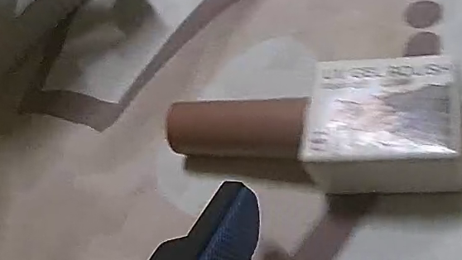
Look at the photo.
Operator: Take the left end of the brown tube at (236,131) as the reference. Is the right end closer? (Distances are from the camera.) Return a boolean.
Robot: True
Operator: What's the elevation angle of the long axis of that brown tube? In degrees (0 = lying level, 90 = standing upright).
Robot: 1°.
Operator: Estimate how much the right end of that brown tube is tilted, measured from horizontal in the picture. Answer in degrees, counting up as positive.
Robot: 1
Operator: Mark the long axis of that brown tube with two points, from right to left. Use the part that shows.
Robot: (309,130) and (165,132)
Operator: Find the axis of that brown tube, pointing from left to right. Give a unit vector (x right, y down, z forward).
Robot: x=0.87, y=-0.02, z=-0.49
